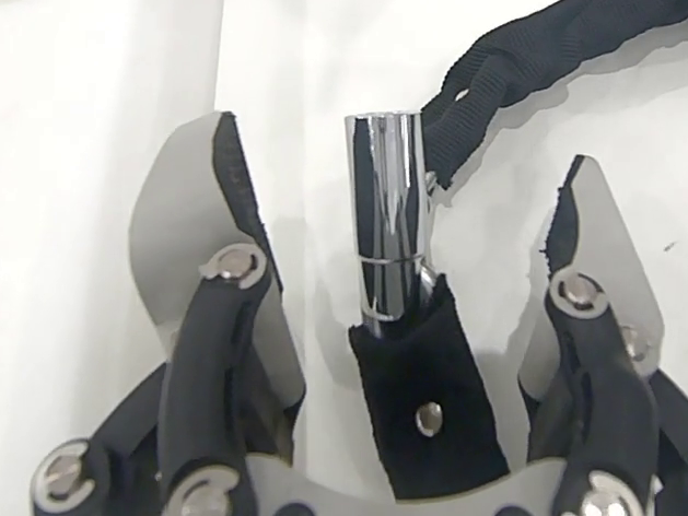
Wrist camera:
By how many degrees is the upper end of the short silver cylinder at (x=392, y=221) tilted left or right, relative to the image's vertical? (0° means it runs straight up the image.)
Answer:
left by 2°
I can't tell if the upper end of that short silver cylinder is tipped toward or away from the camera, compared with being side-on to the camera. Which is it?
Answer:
toward the camera
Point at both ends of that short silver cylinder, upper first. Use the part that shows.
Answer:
(x=388, y=113) and (x=396, y=334)
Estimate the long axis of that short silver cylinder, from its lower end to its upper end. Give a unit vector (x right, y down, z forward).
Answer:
(-0.05, -0.96, -0.28)
